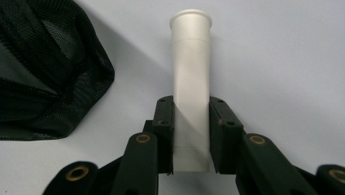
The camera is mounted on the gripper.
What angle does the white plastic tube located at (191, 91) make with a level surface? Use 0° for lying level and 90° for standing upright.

7°

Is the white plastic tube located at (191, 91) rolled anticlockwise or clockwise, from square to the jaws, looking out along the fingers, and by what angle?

1° clockwise

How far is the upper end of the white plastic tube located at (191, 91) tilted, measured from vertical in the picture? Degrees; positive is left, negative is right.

-1

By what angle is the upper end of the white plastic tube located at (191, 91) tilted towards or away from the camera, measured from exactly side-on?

11° away

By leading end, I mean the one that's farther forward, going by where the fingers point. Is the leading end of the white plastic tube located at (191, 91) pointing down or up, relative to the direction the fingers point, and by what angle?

65° up

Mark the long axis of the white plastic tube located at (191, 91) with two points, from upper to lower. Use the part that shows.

(192, 9) and (190, 171)

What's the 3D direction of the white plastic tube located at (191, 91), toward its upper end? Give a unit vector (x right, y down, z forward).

[0.02, -0.99, 0.12]

